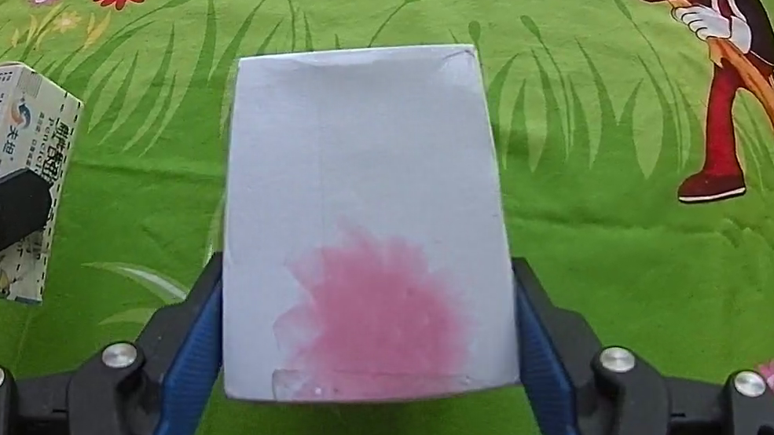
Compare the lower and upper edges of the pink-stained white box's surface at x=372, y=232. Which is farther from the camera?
The upper edge
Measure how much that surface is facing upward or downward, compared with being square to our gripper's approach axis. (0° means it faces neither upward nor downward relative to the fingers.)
Upward by 39 degrees
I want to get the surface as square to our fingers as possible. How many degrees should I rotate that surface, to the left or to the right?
Turn it to the right by 2 degrees
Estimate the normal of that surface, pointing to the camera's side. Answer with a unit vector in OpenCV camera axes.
[0.01, -0.25, -0.97]
